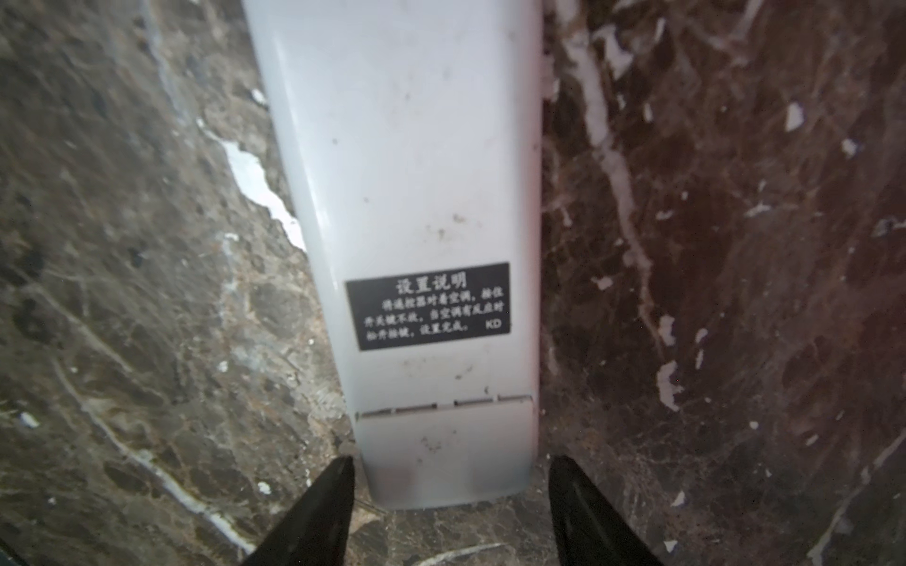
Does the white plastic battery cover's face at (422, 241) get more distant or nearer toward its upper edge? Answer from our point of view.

nearer

